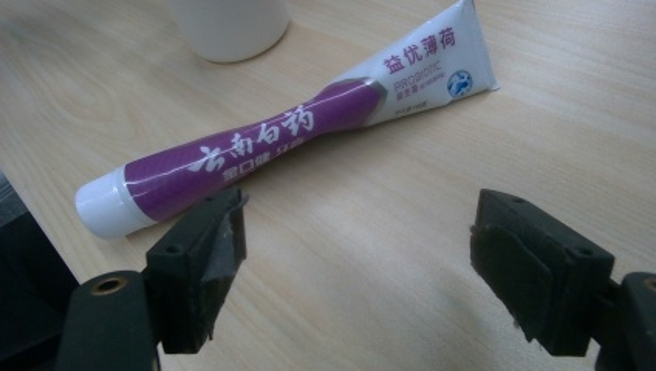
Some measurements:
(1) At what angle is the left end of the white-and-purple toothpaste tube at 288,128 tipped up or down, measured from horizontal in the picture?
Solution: 24° down.
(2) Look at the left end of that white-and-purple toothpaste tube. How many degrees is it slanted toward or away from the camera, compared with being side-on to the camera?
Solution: 4° toward.
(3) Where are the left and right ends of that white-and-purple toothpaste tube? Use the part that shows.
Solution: 82,219 and 486,43
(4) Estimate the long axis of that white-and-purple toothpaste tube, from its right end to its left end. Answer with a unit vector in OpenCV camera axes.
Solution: x=-0.91, y=0.41, z=-0.08
